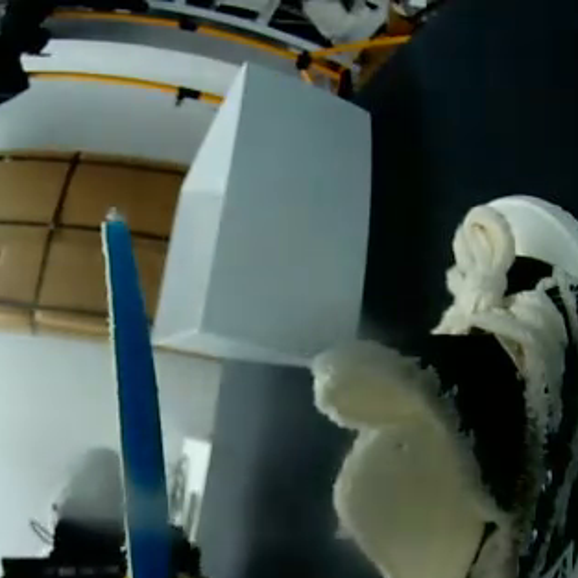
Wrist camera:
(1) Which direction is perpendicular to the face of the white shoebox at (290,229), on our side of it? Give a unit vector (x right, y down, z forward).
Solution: (0.44, -0.14, -0.89)
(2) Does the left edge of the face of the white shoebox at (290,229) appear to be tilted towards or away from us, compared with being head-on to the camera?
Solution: Towards
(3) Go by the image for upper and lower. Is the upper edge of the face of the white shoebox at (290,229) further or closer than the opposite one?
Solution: Further
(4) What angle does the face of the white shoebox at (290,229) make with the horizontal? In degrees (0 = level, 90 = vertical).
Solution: 89°
